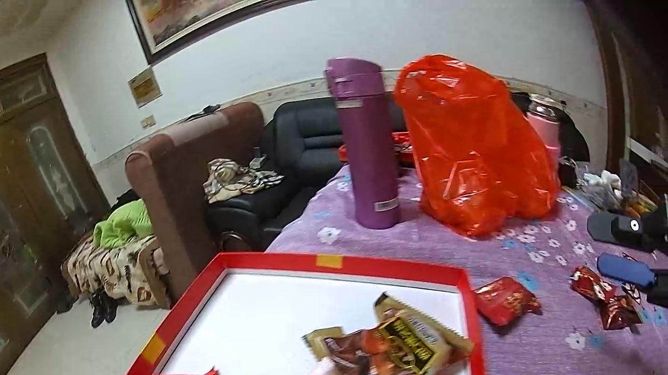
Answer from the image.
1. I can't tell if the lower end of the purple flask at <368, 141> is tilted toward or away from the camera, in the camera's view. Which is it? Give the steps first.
Ends: lower <376, 229>; upper <352, 56>
Axis, upper to lower (right, down, forward): (0.13, 0.93, 0.36)
Result: away
